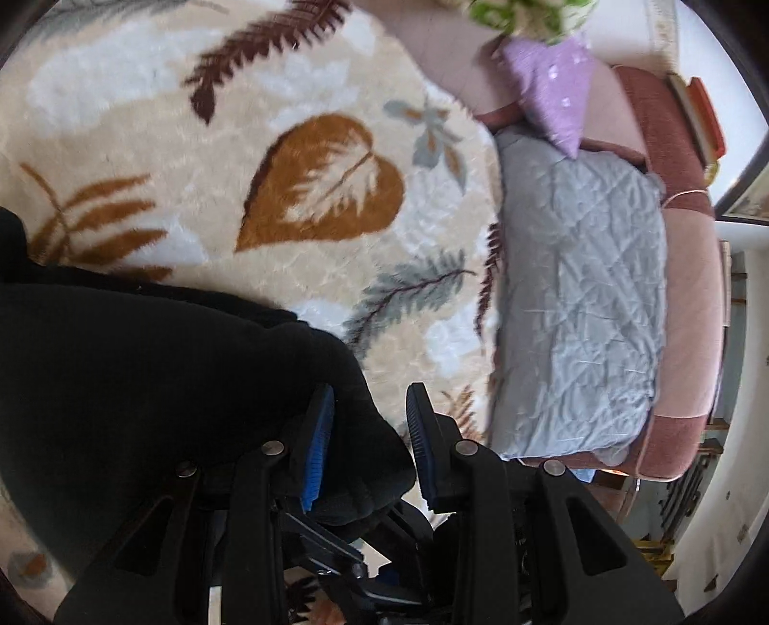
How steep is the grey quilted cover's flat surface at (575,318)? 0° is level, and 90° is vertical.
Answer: 54°
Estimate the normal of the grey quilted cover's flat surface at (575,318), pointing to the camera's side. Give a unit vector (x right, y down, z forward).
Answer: x=-0.10, y=0.02, z=-1.00
